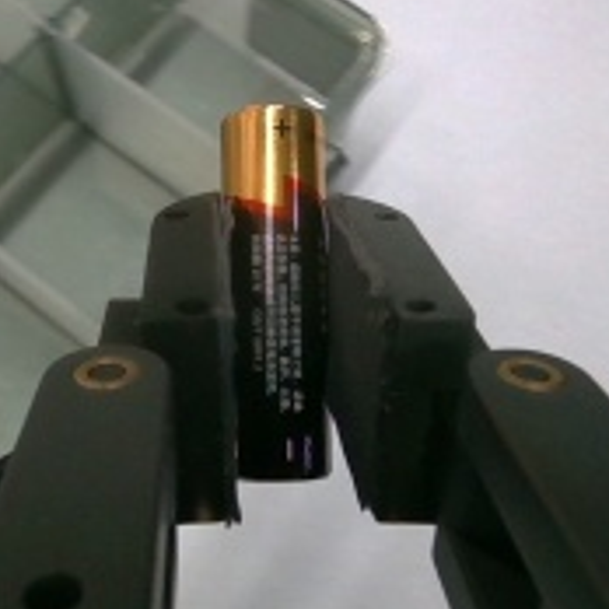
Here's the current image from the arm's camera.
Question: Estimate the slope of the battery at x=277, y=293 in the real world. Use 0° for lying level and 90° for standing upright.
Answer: 12°

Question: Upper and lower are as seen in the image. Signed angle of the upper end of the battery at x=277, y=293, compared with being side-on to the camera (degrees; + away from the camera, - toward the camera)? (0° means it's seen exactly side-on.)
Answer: 6

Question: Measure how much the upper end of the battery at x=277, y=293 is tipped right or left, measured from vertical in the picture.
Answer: 2° left

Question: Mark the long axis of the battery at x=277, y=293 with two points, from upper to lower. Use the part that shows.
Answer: x=272, y=105 and x=282, y=478

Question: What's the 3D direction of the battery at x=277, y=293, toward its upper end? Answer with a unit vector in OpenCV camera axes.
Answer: [-0.03, -1.00, 0.08]

